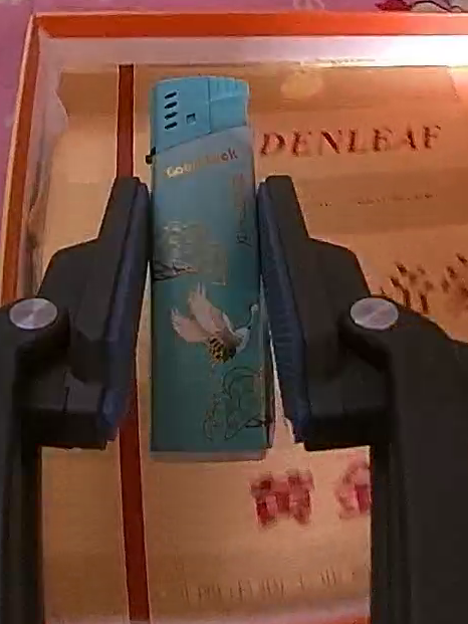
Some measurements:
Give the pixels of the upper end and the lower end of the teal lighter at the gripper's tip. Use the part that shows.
(205,76) and (213,460)

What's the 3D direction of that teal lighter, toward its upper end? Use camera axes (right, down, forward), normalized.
(-0.04, -0.98, 0.19)

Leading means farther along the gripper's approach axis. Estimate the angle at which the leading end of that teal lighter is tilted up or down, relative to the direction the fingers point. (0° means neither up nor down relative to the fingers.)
Up by 38 deg.

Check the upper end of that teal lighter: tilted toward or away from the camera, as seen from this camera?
Away.

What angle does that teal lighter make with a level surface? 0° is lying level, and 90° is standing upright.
5 deg.

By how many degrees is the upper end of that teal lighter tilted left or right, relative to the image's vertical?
Left by 1 deg.

